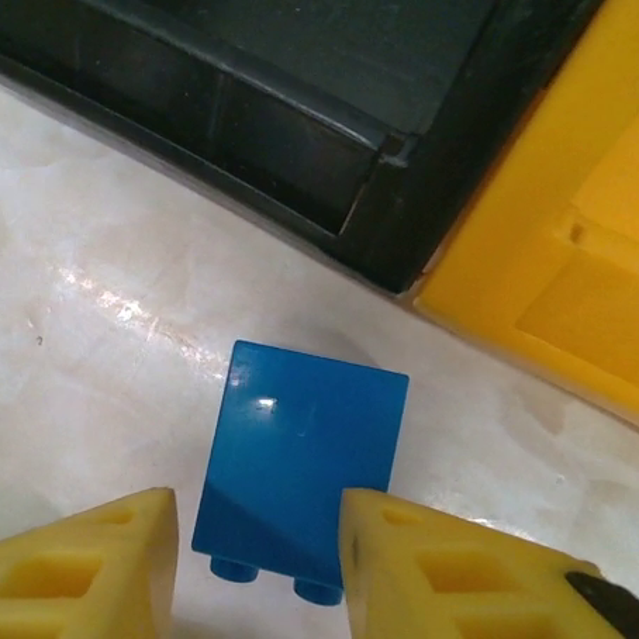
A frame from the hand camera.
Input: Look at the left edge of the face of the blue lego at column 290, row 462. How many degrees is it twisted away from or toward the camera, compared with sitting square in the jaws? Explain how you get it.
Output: Normal (right, down, forward): x=0.02, y=-0.14, z=-0.99
Line between the fingertips: x=0.99, y=-0.01, z=0.12
Result: 5° away
